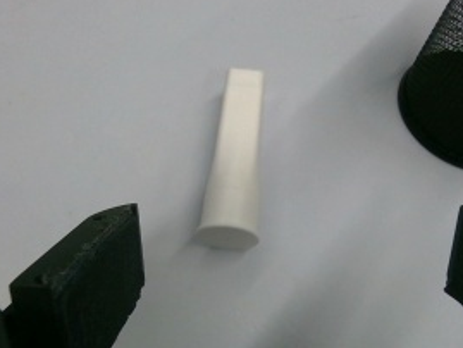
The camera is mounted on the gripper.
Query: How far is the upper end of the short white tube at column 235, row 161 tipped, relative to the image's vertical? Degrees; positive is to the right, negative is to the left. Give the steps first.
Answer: Ends: upper column 246, row 68; lower column 225, row 249
Result: 7
